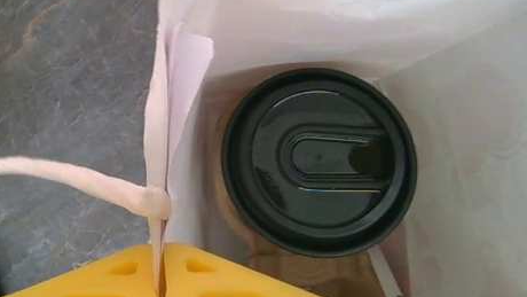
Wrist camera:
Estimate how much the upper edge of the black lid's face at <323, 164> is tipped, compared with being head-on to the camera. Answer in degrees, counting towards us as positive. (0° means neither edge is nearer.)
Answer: -2
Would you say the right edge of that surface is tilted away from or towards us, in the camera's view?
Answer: Away
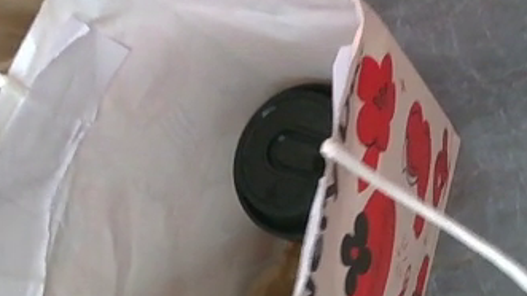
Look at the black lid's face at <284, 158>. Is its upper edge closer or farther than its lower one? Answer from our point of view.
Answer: Farther
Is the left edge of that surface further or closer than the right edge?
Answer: Further
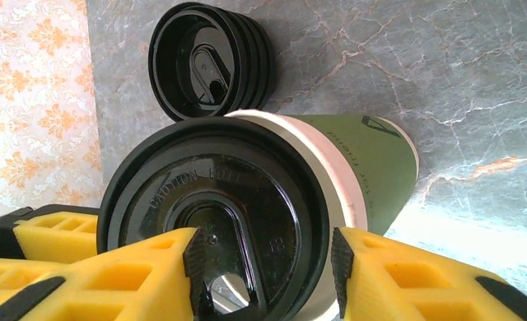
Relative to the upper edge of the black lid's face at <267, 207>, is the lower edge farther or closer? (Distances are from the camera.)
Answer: Farther
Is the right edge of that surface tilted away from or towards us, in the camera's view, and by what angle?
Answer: 8 deg towards
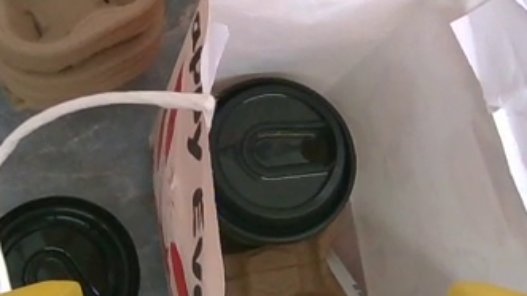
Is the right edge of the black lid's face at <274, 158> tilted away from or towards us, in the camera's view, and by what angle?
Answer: 14 deg away
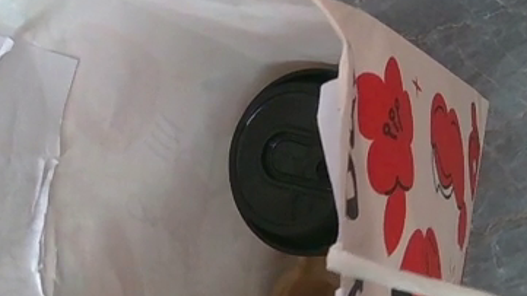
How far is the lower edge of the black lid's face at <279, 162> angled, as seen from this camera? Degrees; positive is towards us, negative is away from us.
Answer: 6
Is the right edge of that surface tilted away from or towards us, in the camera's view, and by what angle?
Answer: 30 deg towards
